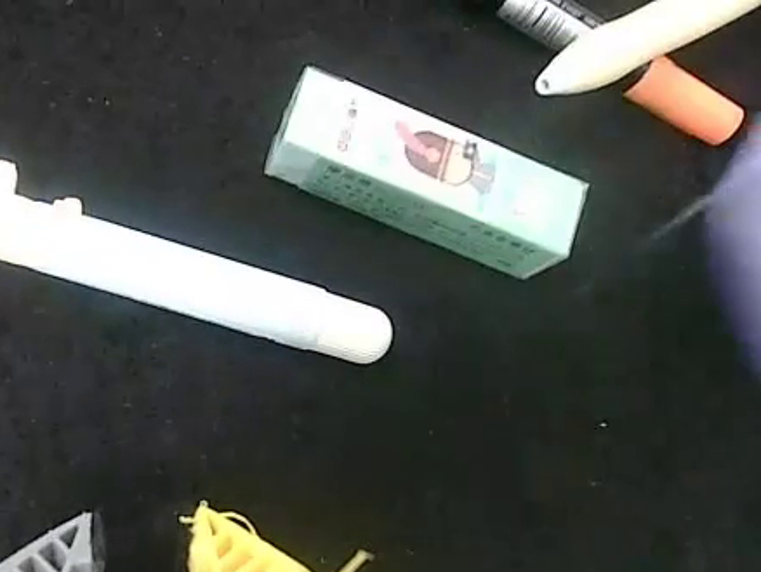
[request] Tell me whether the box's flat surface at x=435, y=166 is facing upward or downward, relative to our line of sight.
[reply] Up.
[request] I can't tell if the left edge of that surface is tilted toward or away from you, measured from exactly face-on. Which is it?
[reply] Toward.
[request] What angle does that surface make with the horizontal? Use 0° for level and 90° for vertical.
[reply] 4 degrees.
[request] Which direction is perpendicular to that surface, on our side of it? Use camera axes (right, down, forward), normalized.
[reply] [0.35, -0.27, -0.90]
